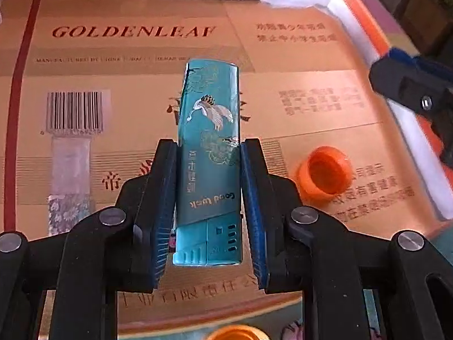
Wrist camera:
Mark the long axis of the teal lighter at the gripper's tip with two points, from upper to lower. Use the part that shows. column 207, row 58 and column 207, row 267
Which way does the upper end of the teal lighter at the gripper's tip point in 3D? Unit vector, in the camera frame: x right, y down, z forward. x=-0.02, y=-0.96, z=0.29
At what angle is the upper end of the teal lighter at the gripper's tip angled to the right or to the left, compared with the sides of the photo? 0 degrees
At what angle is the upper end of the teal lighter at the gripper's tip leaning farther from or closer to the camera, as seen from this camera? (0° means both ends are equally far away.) farther by 20 degrees
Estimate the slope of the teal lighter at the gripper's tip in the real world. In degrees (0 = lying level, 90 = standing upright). 8 degrees
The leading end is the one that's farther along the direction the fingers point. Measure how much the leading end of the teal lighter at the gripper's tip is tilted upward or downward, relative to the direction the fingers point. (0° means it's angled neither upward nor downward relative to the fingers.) up by 40 degrees
